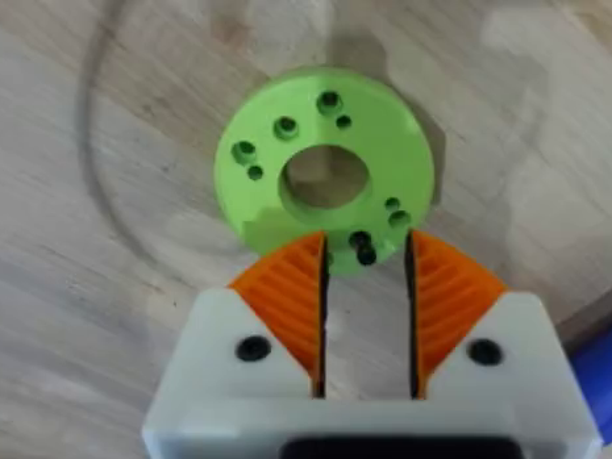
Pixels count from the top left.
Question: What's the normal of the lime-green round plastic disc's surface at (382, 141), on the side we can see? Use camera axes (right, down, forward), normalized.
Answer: [-0.04, 0.48, -0.87]

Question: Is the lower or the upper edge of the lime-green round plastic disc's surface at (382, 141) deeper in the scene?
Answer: The lower edge

